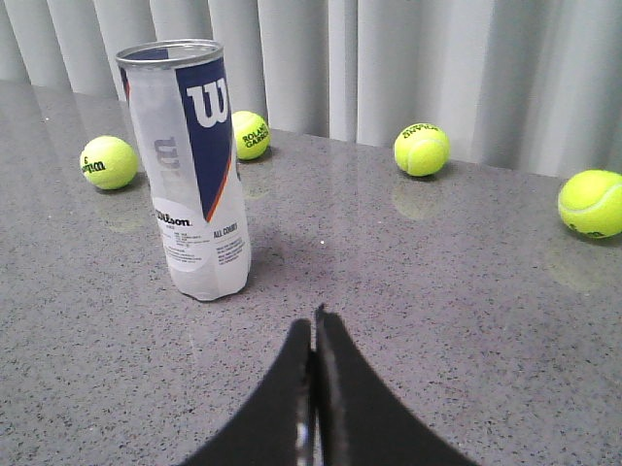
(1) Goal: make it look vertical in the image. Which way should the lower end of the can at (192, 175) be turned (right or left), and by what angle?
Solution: turn it left by 11°
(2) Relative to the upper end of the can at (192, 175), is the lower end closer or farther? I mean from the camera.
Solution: farther
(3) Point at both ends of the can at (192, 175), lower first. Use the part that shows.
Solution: (216, 299) and (165, 41)
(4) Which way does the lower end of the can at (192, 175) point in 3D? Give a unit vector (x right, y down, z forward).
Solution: x=0.03, y=0.80, z=0.60
